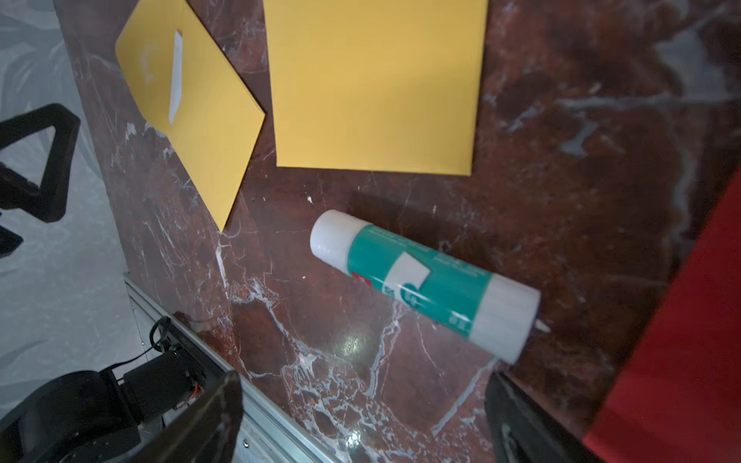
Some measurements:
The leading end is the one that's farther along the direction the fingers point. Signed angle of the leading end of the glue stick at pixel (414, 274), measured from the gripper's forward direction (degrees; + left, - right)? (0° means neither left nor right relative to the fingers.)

54

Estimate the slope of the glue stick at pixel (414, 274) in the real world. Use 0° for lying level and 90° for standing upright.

1 deg

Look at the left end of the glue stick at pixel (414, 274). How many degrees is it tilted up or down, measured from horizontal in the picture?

up by 27 deg

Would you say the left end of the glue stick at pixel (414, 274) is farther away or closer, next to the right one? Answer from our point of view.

farther away

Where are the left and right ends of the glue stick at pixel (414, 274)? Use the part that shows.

(314, 224) and (539, 337)

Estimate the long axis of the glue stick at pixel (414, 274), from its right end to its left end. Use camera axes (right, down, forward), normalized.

x=-0.82, y=-0.35, z=0.46

